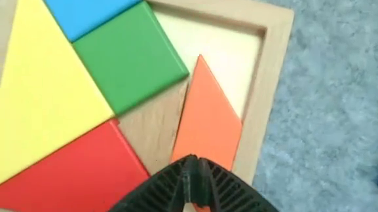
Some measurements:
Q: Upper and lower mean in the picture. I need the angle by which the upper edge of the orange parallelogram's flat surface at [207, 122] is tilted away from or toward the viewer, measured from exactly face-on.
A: Toward the viewer by 5°.
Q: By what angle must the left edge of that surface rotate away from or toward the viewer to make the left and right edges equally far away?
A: 0°.
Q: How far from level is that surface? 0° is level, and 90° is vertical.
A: 1°.
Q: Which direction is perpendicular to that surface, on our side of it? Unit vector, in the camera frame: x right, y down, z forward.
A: x=-0.06, y=0.03, z=-1.00
